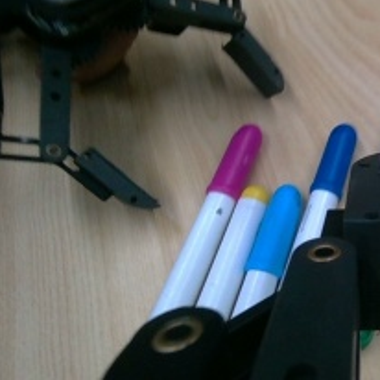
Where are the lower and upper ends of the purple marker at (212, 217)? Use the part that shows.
(169, 322) and (251, 124)
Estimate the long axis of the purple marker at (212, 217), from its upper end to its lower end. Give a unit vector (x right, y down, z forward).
(-0.36, 0.87, -0.35)
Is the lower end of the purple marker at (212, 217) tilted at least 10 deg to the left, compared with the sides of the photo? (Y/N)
Y
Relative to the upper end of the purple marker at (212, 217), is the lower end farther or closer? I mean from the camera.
Closer
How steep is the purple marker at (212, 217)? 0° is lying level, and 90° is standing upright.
2 deg
